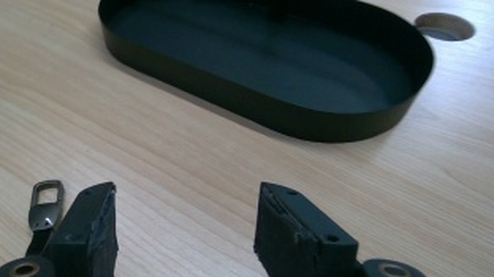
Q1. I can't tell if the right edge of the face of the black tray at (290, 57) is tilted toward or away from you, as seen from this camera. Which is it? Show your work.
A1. Normal (right, down, forward): x=0.11, y=-0.67, z=-0.73
Result: away from me

